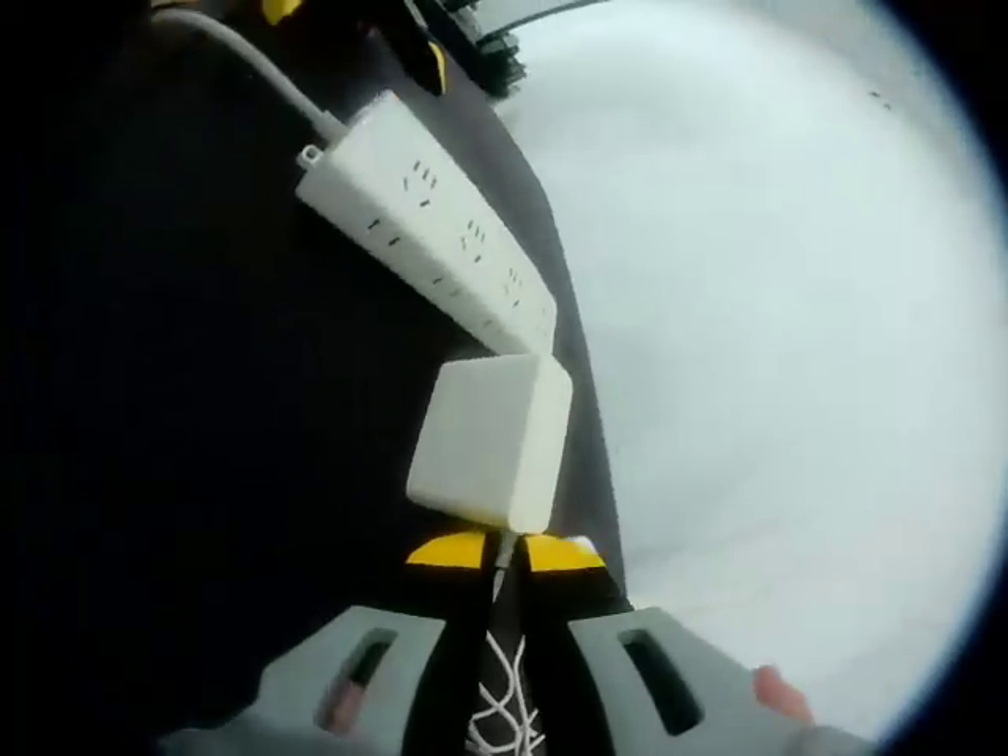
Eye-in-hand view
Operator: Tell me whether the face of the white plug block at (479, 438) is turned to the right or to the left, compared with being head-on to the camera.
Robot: Left
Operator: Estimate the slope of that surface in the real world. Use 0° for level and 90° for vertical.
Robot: 86°
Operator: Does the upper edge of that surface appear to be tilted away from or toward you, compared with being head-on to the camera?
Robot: Away
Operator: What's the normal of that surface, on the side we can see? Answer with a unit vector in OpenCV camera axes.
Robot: (-0.41, -0.46, -0.79)
